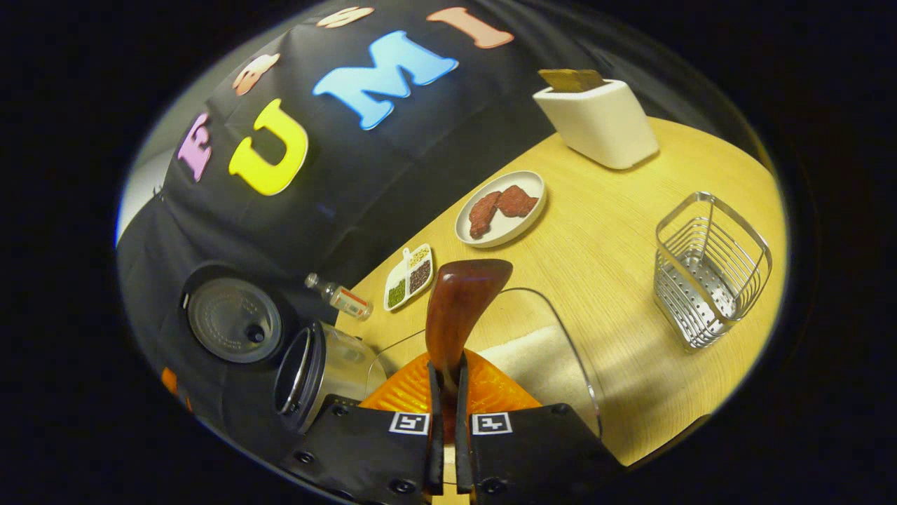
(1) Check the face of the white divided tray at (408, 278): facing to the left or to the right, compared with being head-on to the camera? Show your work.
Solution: Normal (right, down, forward): [-0.67, -0.55, -0.50]
Result: Left.
